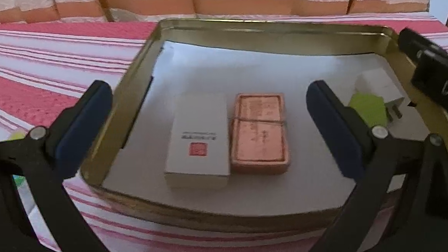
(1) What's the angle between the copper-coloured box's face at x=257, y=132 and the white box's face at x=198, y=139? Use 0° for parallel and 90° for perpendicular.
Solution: 2 degrees
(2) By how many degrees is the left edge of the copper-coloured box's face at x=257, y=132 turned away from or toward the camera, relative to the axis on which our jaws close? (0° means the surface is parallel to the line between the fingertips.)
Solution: away by 3 degrees
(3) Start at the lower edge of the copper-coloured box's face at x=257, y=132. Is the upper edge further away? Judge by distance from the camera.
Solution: yes
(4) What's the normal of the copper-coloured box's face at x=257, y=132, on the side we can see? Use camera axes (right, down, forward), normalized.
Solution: x=0.01, y=-0.60, z=-0.80
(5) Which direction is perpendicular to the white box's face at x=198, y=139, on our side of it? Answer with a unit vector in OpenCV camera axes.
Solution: x=0.04, y=-0.60, z=-0.80
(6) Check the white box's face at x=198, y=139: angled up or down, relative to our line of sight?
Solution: up
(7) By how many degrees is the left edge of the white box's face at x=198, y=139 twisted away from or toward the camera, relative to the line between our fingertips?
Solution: away by 1 degree
